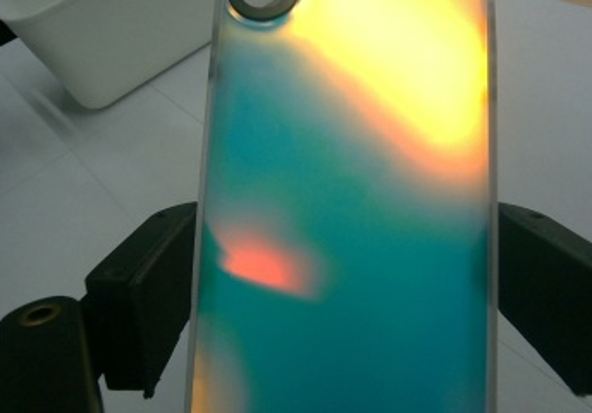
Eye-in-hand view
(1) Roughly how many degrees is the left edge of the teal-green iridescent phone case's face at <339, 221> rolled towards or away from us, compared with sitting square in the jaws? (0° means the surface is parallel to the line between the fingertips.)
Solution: away by 1 degree
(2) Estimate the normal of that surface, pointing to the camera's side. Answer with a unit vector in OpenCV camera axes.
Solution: [-0.03, -0.09, -1.00]
